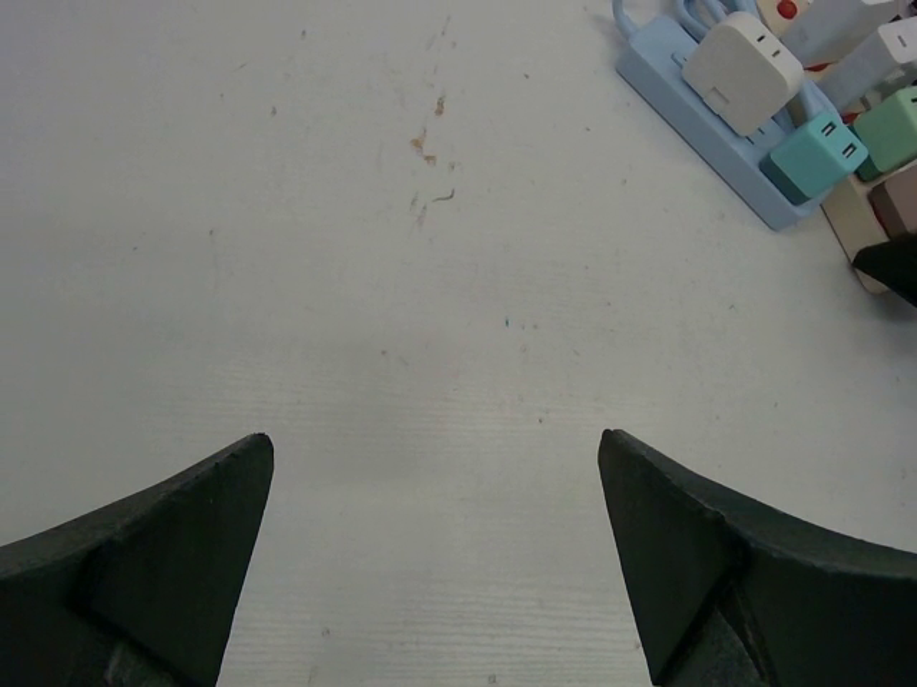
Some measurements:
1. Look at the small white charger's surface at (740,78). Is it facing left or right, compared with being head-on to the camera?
left
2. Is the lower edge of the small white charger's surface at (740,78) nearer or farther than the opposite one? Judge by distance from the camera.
farther
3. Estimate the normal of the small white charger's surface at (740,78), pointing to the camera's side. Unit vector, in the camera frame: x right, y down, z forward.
(-0.74, 0.62, -0.26)
